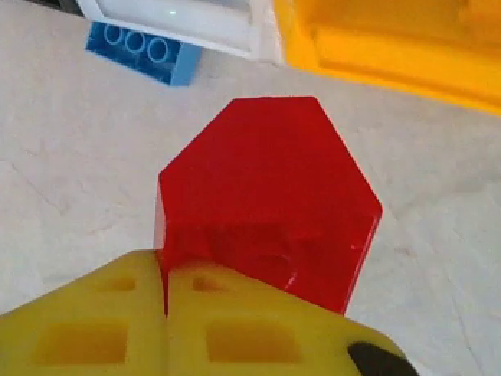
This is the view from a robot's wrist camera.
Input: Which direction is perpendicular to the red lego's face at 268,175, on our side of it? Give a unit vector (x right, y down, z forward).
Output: (0.15, -0.75, -0.64)
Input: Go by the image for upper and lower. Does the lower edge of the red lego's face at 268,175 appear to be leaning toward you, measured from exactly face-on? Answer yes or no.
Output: yes
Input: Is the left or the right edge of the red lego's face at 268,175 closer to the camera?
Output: left
